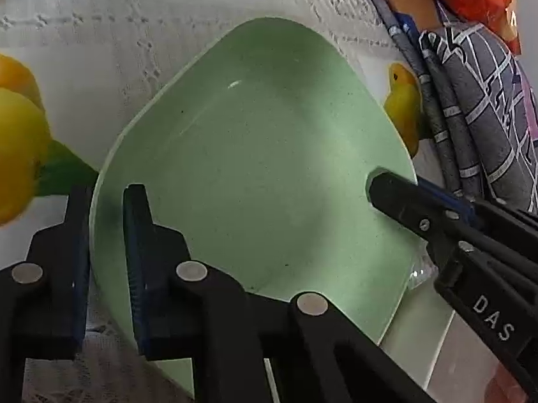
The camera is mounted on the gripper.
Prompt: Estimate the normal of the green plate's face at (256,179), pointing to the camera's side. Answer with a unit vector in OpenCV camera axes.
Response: x=0.59, y=-0.06, z=-0.81

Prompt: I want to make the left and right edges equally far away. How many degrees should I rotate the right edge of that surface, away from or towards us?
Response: Turn it towards us by 34°

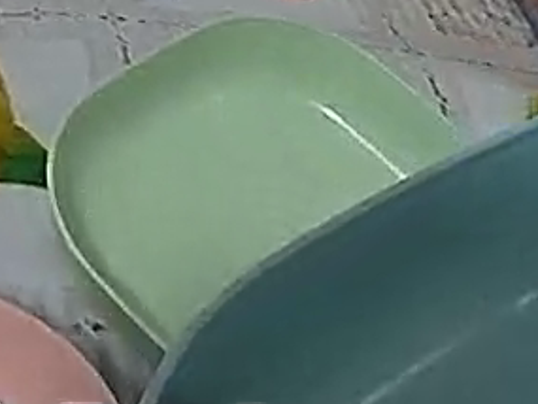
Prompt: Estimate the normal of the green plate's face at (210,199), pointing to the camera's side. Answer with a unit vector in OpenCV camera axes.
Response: x=0.36, y=-0.57, z=-0.74

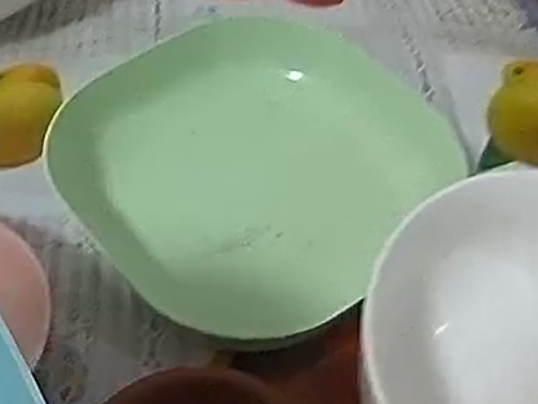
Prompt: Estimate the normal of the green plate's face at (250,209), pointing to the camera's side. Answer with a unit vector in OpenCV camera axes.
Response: x=0.06, y=-0.65, z=-0.76

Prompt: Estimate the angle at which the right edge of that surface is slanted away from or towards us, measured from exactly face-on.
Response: Away by 3°

